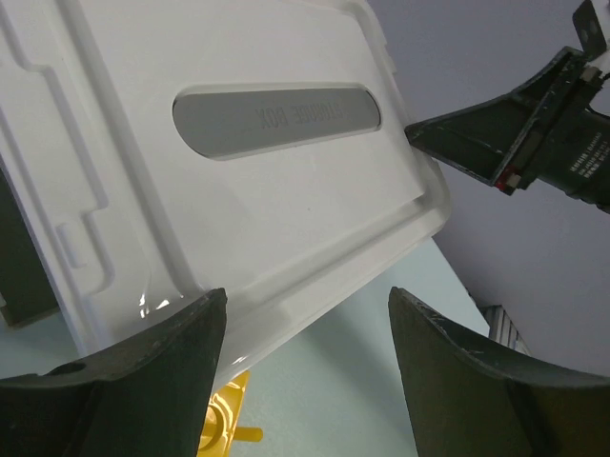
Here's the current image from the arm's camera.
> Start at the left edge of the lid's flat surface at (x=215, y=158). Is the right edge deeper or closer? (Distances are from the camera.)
Deeper.
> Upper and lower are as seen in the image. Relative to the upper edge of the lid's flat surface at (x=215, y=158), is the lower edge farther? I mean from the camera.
No.
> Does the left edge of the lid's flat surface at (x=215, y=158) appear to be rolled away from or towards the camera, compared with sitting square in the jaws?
Towards.
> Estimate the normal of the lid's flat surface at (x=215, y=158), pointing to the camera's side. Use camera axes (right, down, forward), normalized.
[0.66, -0.28, -0.69]
